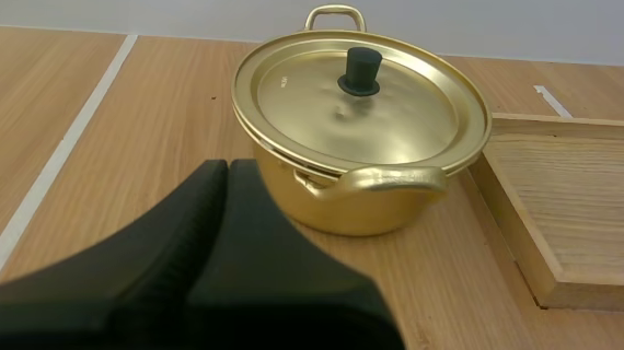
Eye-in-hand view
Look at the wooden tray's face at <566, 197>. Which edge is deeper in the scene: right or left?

the right edge

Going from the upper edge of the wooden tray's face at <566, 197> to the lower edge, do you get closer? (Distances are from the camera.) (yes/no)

yes

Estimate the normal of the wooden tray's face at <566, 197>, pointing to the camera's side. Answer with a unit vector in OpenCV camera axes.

(0.11, -0.71, -0.69)

